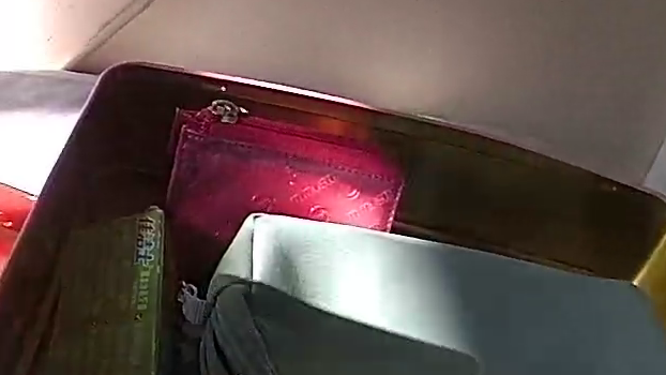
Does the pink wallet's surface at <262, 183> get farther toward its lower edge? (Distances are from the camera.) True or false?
True.

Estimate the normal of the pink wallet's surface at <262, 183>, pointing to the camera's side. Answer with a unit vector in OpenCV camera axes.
x=0.20, y=0.27, z=-0.94

